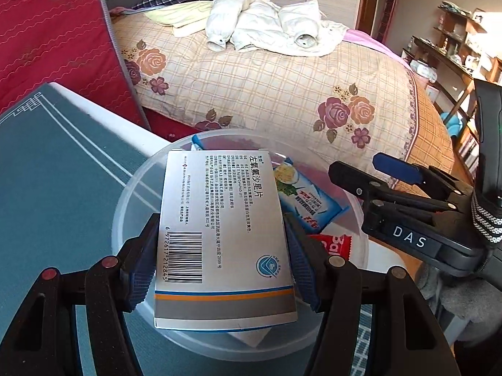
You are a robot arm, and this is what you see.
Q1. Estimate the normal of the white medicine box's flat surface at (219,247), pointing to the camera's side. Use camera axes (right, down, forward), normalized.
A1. x=0.14, y=-0.50, z=-0.86

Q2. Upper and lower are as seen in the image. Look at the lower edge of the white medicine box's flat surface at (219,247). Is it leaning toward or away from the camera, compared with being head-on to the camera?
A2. toward

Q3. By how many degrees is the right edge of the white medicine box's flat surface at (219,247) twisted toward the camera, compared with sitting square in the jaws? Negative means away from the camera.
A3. -2

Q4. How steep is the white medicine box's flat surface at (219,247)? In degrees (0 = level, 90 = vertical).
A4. 5 degrees

